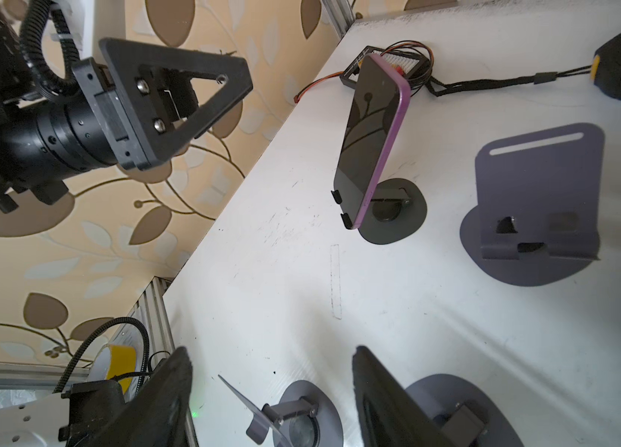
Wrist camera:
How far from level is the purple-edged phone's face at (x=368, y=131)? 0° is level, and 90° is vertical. 49 degrees
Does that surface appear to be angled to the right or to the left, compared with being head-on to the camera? left
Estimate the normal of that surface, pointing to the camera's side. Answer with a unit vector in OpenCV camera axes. x=-0.97, y=0.06, z=-0.24
